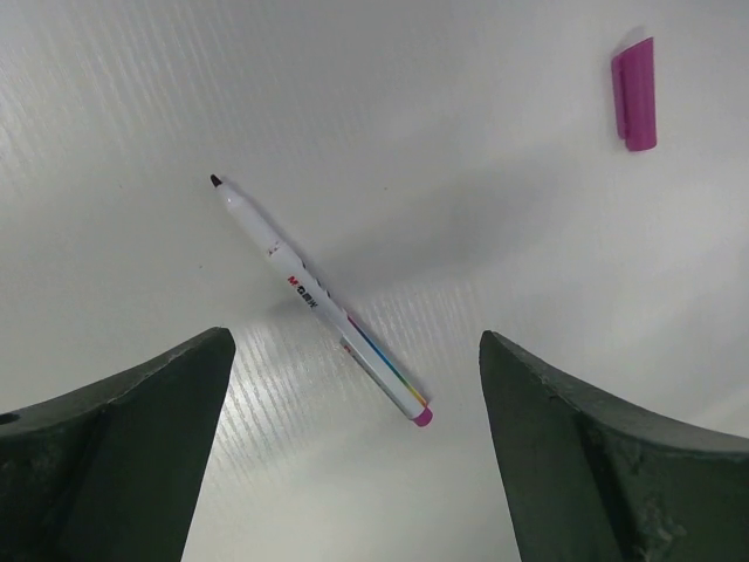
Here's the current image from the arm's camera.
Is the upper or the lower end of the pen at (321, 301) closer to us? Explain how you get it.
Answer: Ends: upper (212, 175); lower (427, 423)
Axis, lower to upper (right, down, forward): [-0.59, -0.73, -0.34]
Result: upper
